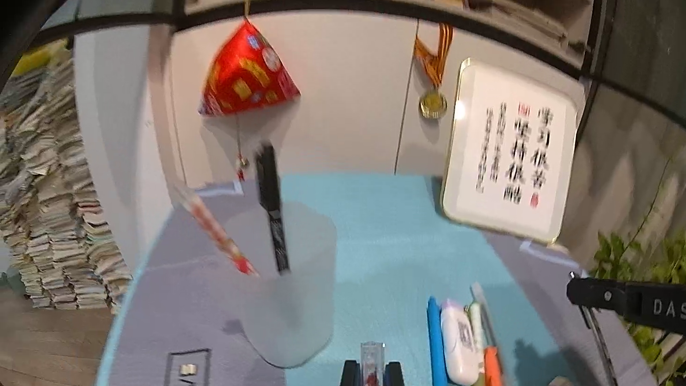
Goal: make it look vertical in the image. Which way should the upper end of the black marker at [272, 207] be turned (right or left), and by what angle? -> Turn it right by 10°.
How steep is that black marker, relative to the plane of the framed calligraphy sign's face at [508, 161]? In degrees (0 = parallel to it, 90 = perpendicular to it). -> 8°.
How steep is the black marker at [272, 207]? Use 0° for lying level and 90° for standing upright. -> 70°.
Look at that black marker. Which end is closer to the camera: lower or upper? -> Upper.
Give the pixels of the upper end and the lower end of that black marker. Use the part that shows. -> [263, 143] and [285, 272]
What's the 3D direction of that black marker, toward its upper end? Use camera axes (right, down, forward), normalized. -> [-0.11, -0.98, -0.15]
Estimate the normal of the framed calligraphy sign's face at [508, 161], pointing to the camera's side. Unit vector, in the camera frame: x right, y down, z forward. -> [-0.16, 0.02, -0.99]
